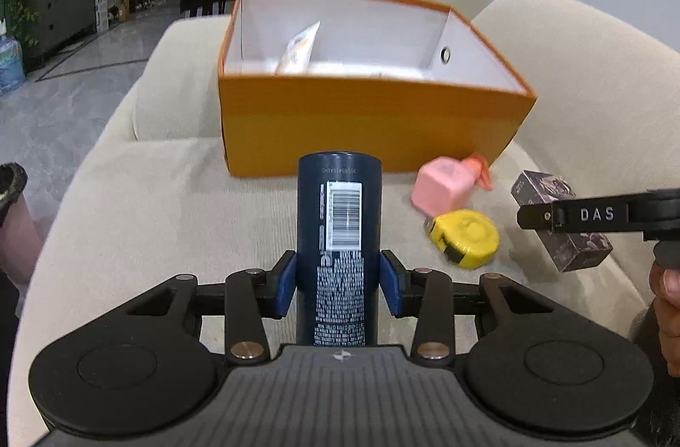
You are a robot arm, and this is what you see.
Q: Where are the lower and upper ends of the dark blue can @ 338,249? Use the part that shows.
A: 340,346 and 337,151
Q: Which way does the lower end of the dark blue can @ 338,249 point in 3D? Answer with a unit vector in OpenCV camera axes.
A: (0.01, 1.00, -0.04)
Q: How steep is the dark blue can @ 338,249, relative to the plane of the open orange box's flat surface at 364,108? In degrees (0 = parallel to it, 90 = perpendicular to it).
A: 61°
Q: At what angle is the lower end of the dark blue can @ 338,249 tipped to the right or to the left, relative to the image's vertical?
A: to the right by 1°
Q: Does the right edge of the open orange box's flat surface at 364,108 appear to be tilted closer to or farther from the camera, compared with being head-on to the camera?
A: farther from the camera
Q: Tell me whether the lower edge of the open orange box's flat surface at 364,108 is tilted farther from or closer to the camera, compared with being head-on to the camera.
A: farther from the camera
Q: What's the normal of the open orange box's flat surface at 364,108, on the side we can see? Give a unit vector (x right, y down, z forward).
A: (0.17, 0.86, -0.49)
